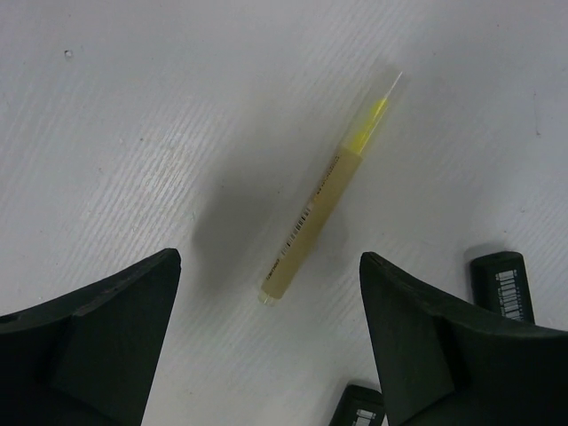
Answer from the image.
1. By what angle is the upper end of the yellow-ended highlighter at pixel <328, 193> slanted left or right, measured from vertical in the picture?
right by 30 degrees
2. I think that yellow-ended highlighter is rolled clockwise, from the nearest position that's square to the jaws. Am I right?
yep
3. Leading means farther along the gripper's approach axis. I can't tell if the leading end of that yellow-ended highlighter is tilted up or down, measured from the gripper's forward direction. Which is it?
up
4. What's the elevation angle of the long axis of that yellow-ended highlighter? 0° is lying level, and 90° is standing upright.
0 degrees
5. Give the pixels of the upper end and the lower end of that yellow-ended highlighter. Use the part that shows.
<398, 72> and <264, 303>
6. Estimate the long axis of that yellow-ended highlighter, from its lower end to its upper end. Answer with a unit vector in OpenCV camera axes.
(0.48, -0.86, -0.16)
